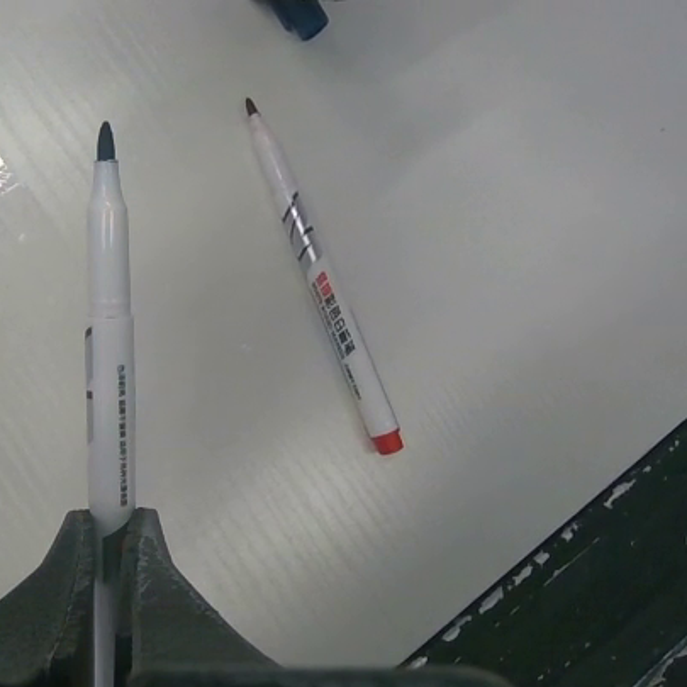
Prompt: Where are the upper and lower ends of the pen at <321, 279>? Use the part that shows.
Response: <246, 99> and <392, 453>

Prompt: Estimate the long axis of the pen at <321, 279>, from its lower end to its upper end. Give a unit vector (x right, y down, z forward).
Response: (-0.38, -0.93, 0.00)

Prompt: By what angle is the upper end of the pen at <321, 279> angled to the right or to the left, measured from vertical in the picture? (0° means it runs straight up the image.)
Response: to the left by 23 deg

